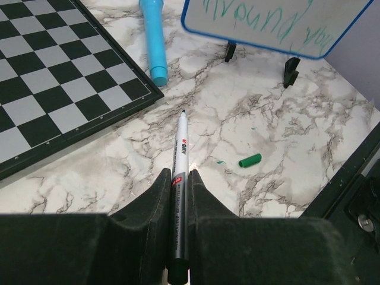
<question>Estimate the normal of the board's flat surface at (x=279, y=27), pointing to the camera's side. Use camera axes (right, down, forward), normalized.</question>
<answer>(0.14, 0.81, -0.56)</answer>
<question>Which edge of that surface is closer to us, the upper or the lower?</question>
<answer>Upper.</answer>
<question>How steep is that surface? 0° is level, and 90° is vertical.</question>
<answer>83 degrees.</answer>
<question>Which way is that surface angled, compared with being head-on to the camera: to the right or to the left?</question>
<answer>Right.</answer>
